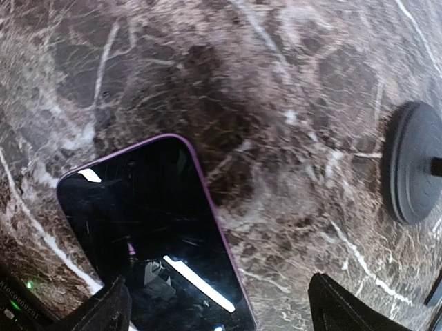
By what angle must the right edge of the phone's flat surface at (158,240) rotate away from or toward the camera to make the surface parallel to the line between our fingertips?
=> turn it toward the camera by 13°
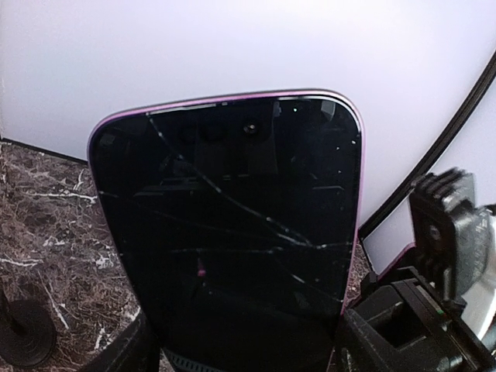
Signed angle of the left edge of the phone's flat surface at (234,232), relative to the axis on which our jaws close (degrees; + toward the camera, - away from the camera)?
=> 0
